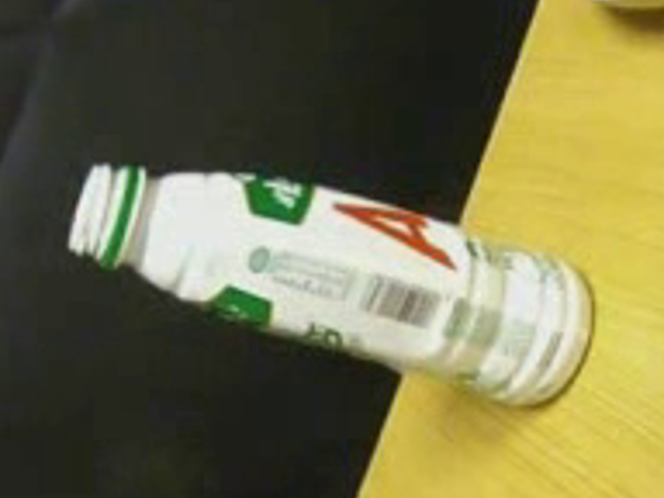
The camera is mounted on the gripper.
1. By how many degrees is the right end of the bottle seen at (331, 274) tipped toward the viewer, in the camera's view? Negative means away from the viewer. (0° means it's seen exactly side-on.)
-9
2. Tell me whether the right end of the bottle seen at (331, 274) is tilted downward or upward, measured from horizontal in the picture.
Down.
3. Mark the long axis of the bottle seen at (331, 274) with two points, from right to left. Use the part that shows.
(587, 351) and (71, 209)
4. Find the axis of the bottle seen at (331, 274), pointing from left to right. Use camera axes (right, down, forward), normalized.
x=0.94, y=0.30, z=0.15
